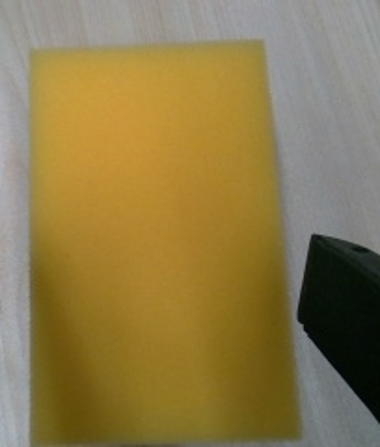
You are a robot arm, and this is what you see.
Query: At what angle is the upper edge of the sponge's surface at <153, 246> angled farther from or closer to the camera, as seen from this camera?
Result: farther by 5 deg
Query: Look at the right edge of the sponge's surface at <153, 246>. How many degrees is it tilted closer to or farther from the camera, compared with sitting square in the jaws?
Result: closer by 2 deg
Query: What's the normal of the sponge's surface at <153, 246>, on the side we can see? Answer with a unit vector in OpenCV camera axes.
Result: x=0.16, y=-0.14, z=-0.98
